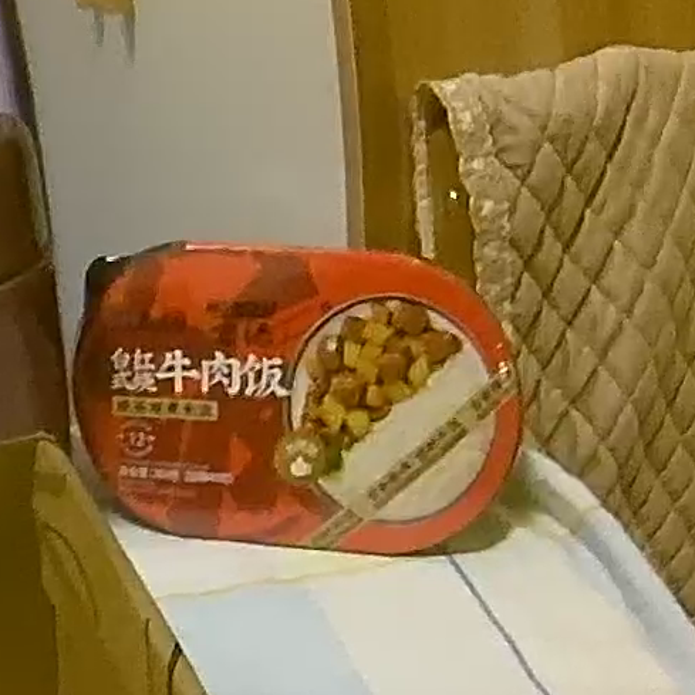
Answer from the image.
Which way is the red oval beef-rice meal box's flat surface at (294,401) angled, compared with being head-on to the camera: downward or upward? down
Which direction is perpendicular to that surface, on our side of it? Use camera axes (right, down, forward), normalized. (0.02, 0.14, -0.99)
